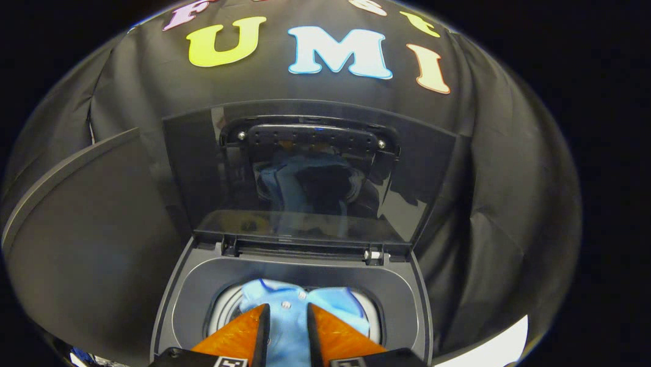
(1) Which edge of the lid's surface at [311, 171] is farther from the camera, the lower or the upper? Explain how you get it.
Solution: Normal (right, down, forward): (0.06, 0.47, -0.88)
Result: Lower.
